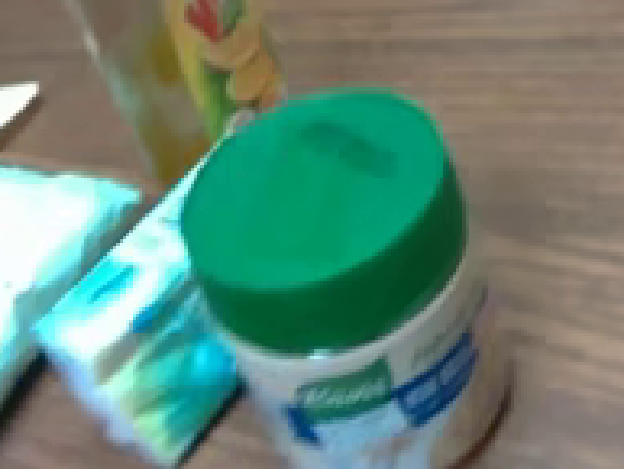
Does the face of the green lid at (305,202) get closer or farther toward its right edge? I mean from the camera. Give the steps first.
Normal (right, down, forward): (-0.29, -0.67, -0.68)
Result: closer
